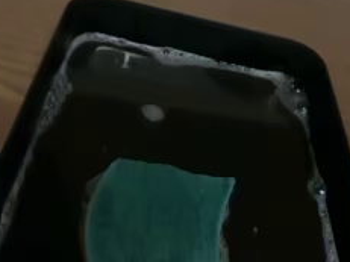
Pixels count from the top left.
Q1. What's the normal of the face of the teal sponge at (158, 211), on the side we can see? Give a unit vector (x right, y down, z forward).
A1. [0.25, -0.65, -0.72]

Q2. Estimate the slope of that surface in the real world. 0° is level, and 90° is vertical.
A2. 1°

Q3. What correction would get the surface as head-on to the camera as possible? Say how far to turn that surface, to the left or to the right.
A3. Turn it 15° left

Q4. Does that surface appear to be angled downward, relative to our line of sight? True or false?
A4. False

